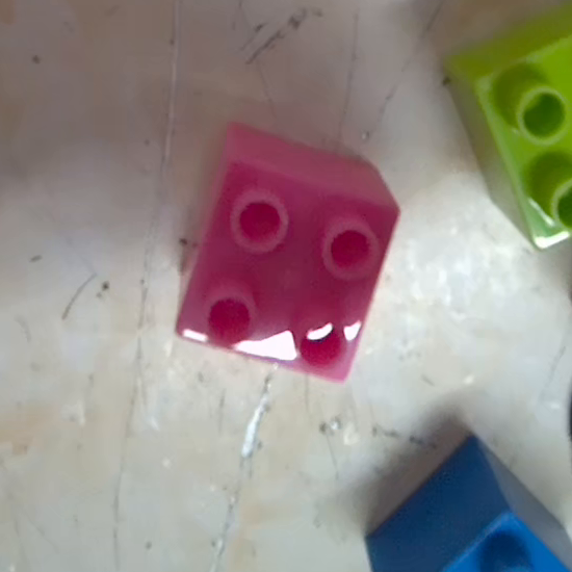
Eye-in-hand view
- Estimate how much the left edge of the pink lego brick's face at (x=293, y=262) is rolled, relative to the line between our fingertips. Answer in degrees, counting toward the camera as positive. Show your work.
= Normal (right, down, forward): x=0.12, y=0.39, z=-0.91
Line between the fingertips: x=1.00, y=-0.01, z=0.02
Result: 6
